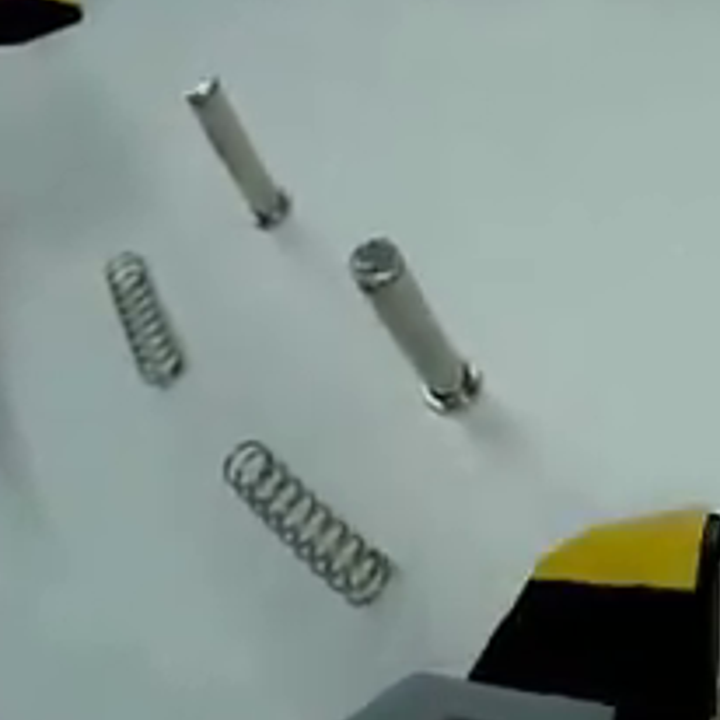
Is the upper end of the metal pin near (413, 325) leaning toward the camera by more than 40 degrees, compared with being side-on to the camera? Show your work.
Ends: upper (364, 243); lower (465, 405)
Axis, lower to upper (right, down, forward): (-0.38, -0.48, -0.79)
Result: yes
